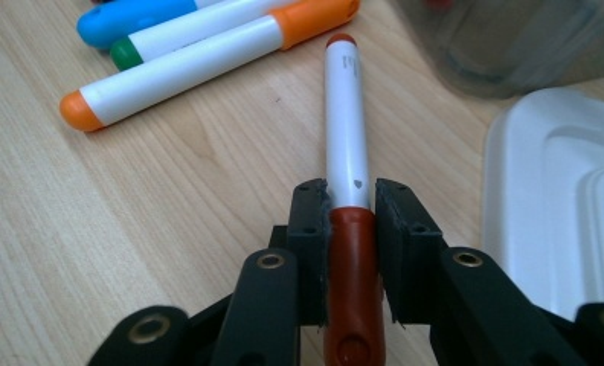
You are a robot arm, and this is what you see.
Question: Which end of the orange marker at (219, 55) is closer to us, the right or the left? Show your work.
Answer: Ends: left (63, 116); right (359, 2)
Axis, right to left (right, down, forward): (-0.84, 0.47, -0.26)
Result: Left.

